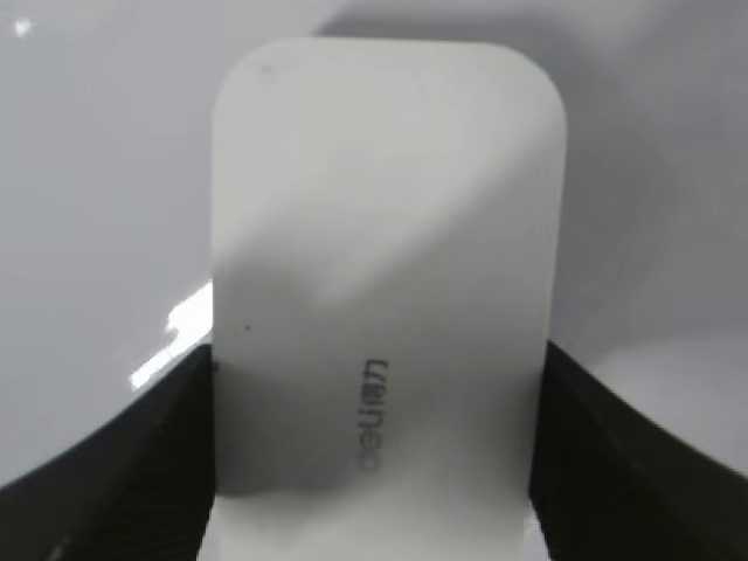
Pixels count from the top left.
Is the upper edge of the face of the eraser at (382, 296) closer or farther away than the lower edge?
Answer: closer
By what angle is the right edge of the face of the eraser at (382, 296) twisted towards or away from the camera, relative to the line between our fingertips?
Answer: 3 deg towards
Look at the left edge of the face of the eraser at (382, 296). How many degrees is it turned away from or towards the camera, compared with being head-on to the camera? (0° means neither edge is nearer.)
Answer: 1 deg away
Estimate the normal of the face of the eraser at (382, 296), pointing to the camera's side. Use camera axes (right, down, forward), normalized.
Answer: (-0.03, 0.18, -0.98)
